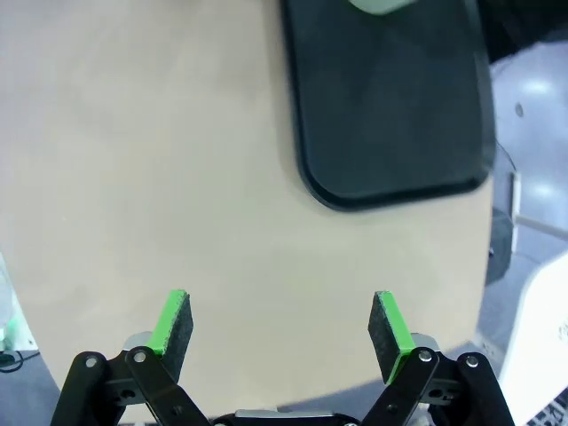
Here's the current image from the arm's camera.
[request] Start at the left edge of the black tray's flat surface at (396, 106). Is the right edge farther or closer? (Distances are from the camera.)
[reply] farther
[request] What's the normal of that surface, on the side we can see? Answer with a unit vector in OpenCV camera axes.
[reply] (0.21, 0.21, -0.95)
